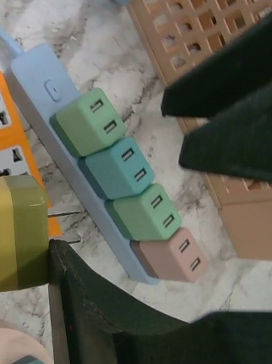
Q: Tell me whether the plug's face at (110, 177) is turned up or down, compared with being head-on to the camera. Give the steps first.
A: Normal (right, down, forward): [-0.55, 0.55, -0.63]
Result: down
